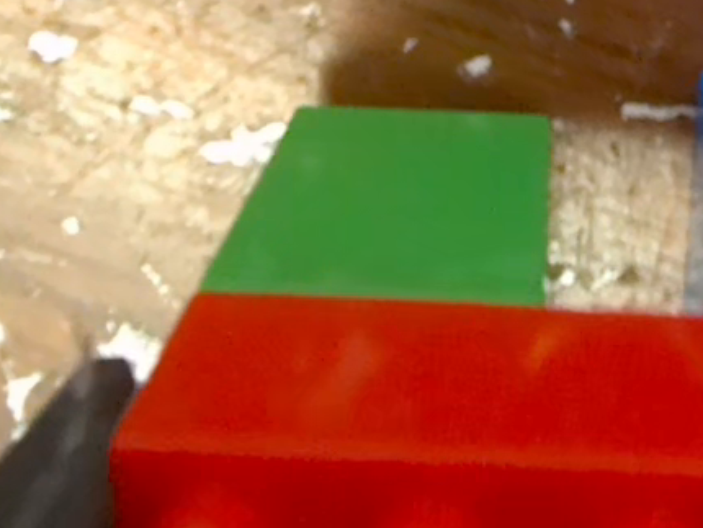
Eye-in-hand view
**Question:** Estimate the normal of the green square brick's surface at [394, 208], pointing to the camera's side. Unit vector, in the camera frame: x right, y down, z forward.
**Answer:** x=0.00, y=-0.86, z=-0.52

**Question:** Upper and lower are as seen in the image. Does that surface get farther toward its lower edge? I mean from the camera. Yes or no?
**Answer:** no

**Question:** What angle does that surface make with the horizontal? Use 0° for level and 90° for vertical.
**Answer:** 89 deg

